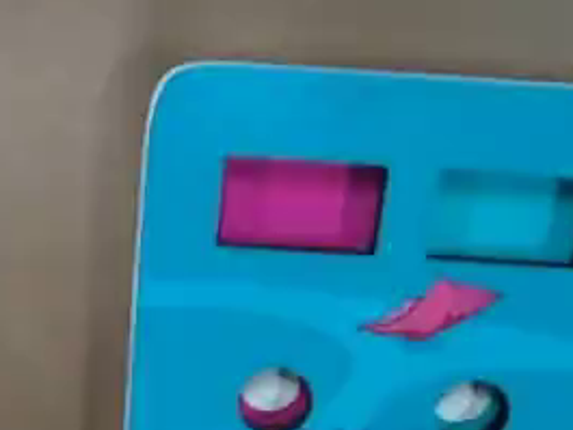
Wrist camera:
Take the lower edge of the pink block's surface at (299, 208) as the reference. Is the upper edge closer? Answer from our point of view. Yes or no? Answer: yes
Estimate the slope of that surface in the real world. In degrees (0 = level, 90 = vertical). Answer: 3°
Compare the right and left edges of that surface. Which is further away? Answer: right
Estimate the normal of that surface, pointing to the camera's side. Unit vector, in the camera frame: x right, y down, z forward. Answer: [0.20, 0.17, -0.96]
